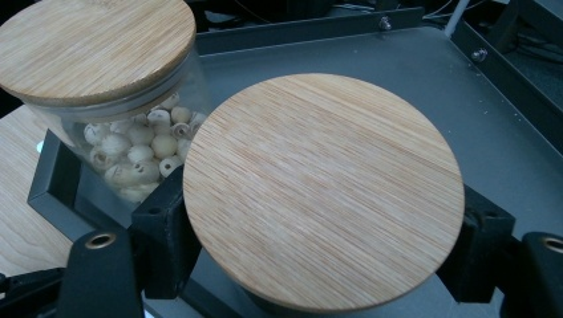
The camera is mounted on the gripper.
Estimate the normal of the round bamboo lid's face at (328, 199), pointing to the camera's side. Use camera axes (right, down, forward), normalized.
(-0.01, -0.57, -0.82)

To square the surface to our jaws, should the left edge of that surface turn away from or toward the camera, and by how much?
turn it toward the camera by 1 deg

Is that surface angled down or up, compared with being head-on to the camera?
up

